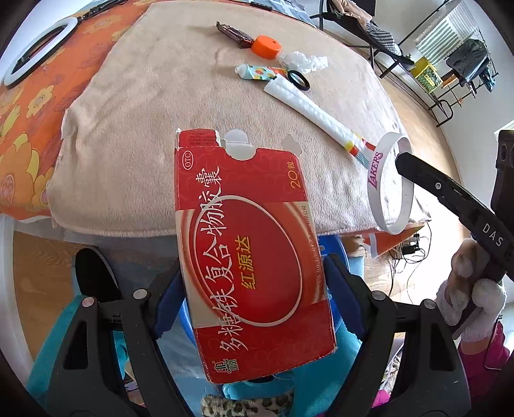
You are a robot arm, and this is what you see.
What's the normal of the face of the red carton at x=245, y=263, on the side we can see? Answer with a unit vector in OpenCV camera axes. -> [0.26, -0.29, -0.92]
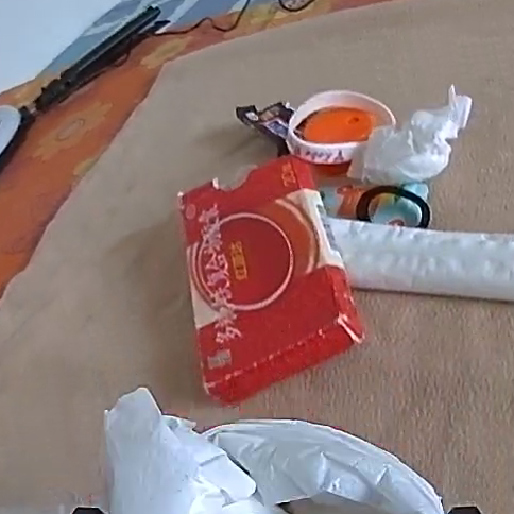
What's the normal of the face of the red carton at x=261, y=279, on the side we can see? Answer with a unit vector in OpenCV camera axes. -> [-0.49, -0.57, -0.67]
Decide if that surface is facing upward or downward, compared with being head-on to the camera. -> upward
